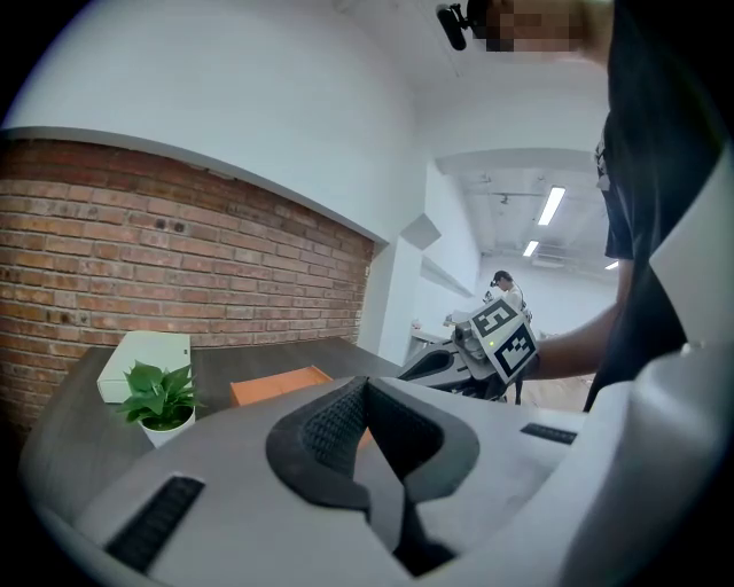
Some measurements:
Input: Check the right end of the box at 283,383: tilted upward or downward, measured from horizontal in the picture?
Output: Upward
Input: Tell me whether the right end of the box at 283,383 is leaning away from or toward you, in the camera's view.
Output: Away from me
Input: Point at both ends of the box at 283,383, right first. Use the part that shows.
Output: 330,369 and 232,395
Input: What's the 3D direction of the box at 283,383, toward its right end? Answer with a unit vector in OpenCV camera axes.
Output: x=0.59, y=0.08, z=0.80
